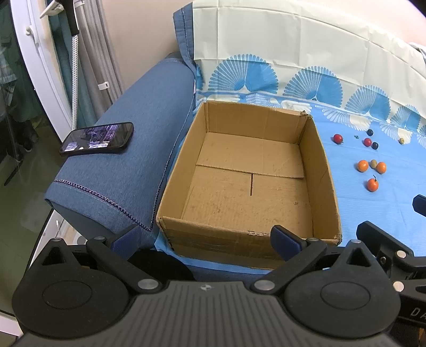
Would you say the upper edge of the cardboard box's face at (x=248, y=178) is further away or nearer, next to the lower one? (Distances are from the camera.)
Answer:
Further away
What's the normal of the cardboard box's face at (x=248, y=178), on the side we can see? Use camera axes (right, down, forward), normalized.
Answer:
[-0.02, -0.65, -0.76]
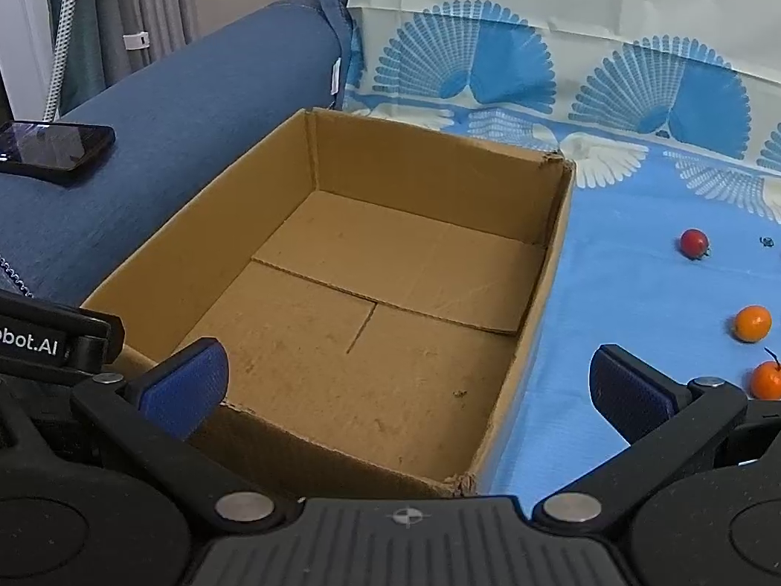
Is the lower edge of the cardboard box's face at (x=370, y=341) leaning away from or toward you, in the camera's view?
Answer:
Toward
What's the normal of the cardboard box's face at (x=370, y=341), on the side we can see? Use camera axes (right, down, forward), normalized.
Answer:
[-0.02, -0.72, -0.70]
